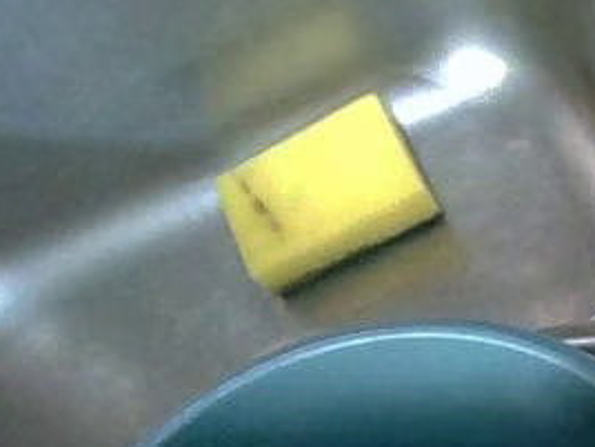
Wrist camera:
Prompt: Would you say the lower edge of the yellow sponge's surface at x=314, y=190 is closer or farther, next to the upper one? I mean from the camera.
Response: Closer.

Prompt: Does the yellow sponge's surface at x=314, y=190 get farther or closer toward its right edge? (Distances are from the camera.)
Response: Closer.

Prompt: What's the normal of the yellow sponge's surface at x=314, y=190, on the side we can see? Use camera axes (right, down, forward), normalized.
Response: (-0.43, -0.47, -0.77)

